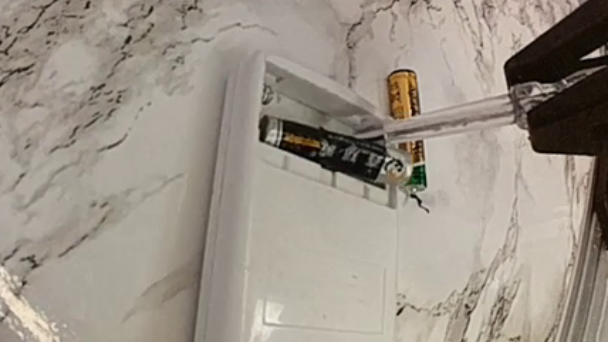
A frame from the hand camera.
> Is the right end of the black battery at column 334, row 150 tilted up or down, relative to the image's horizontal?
down
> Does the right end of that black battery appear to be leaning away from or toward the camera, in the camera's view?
away
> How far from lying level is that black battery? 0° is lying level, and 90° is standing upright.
9°
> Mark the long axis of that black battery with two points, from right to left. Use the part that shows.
column 410, row 176 and column 258, row 126
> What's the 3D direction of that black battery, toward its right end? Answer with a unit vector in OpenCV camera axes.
x=0.85, y=0.25, z=0.47
